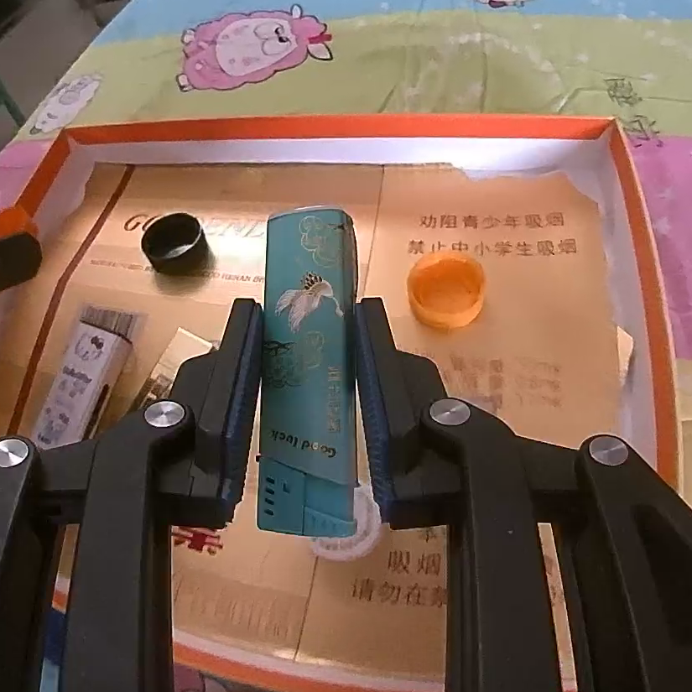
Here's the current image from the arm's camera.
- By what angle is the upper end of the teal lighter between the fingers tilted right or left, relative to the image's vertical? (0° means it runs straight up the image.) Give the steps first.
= Ends: upper [309, 207]; lower [308, 536]
Result: 0 degrees
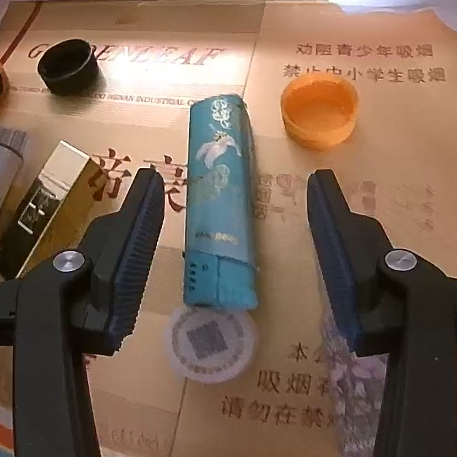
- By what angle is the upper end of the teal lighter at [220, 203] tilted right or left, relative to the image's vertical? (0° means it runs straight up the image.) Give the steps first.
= Ends: upper [219, 95]; lower [222, 311]
Result: Left by 1 degree
